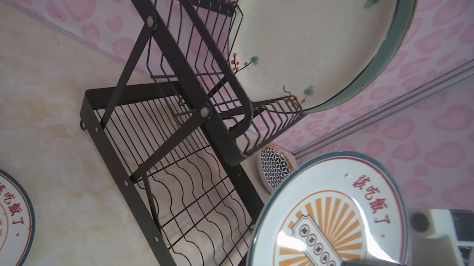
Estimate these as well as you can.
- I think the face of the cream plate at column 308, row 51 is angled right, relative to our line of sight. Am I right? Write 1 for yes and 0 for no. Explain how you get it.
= Normal (right, down, forward): [-0.46, 0.11, -0.88]
Result: 0
